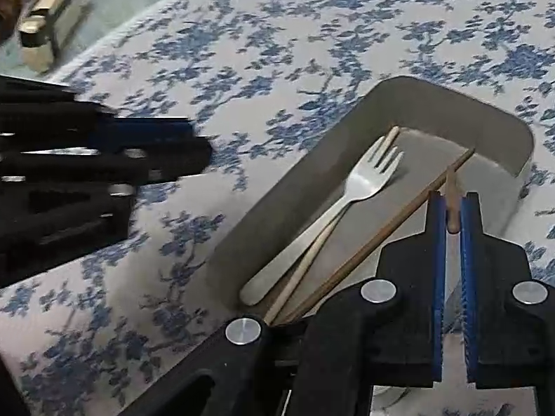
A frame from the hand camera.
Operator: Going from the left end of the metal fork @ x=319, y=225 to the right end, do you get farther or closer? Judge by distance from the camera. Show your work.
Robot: Ends: right x=397, y=148; left x=242, y=302
Axis, left to right (right, down, forward): (0.73, -0.67, 0.12)
Result: Farther.
